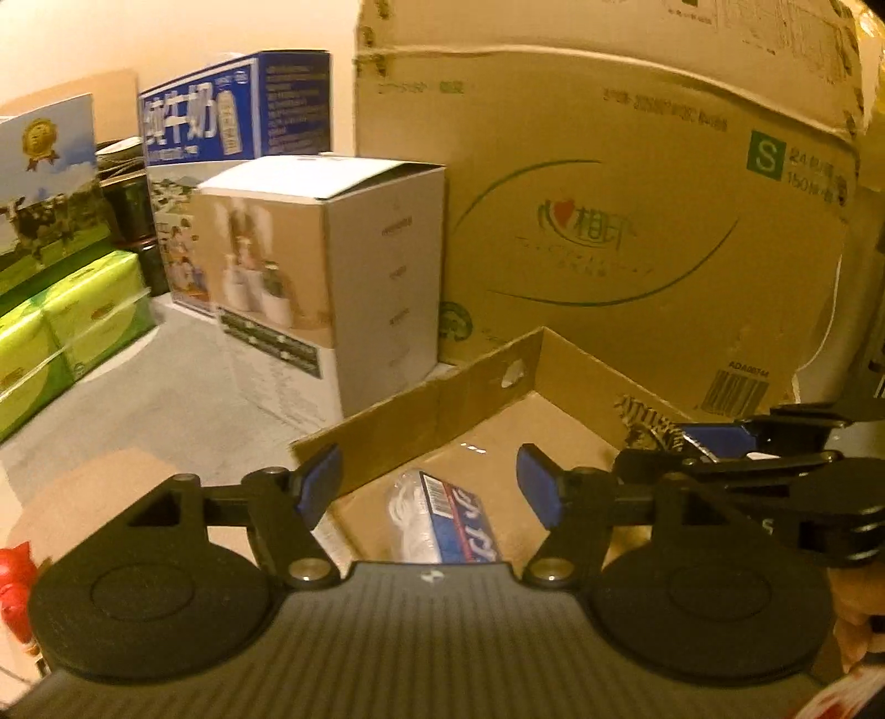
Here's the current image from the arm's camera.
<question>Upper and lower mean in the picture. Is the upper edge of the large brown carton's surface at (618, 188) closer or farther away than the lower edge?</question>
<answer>Closer</answer>
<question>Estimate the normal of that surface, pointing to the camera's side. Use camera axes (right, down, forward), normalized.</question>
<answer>x=-0.40, y=0.52, z=-0.76</answer>
